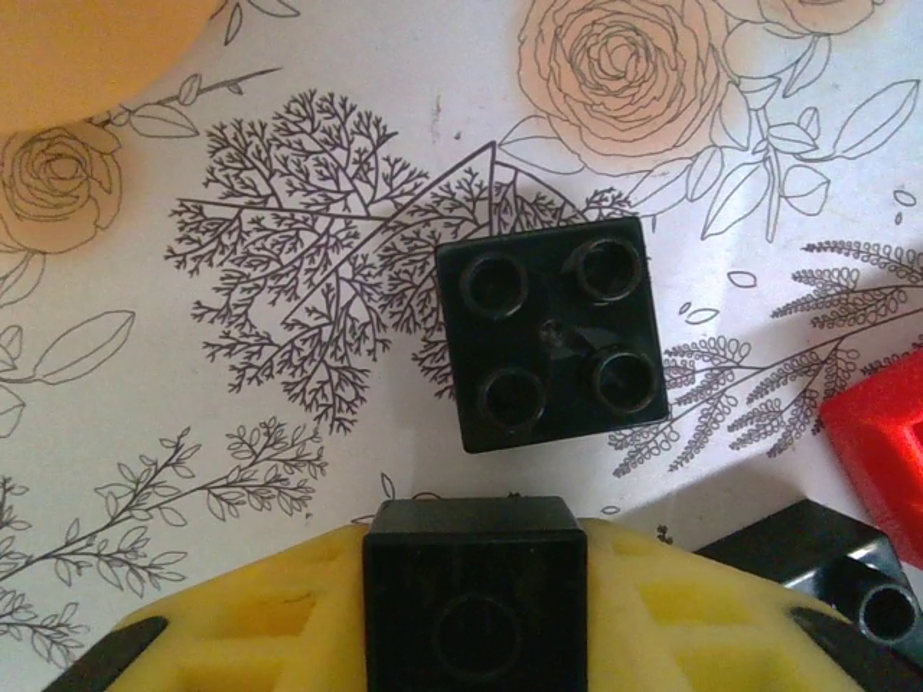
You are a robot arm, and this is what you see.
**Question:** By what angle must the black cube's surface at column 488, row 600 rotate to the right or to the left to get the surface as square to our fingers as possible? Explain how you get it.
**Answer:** Normal (right, down, forward): [-0.08, 0.03, -1.00]
Fingers: [0.01, -0.43, 0.90]
Result: turn it right by 3°

